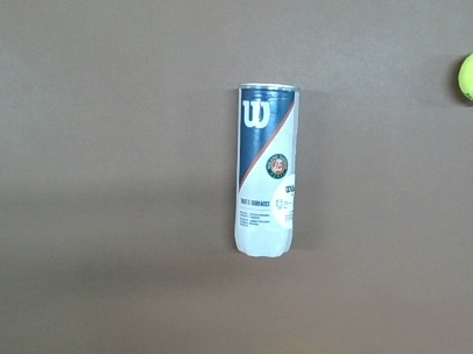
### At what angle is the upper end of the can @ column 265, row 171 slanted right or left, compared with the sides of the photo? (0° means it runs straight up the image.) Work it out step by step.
Ends: upper column 268, row 83; lower column 263, row 256
Result: Right by 2°.

